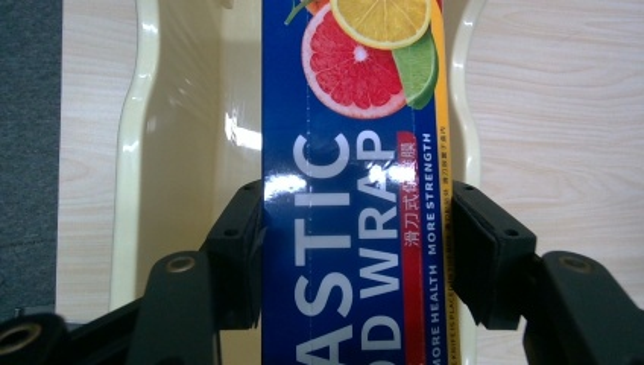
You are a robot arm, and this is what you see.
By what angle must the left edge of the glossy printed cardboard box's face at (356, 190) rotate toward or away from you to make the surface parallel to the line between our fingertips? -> turn it 2° away from me
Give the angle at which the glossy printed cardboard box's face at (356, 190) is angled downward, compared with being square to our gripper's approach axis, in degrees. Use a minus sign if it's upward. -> -25
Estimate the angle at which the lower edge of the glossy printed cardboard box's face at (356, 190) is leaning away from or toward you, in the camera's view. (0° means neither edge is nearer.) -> 6° toward
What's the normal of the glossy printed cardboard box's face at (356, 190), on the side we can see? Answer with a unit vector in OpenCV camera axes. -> (0.04, -0.12, -0.99)
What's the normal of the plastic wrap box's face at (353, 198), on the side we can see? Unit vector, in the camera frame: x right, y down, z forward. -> (0.04, -0.12, -0.99)
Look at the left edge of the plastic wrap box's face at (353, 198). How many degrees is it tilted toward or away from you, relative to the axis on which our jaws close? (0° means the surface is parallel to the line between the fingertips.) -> 2° toward
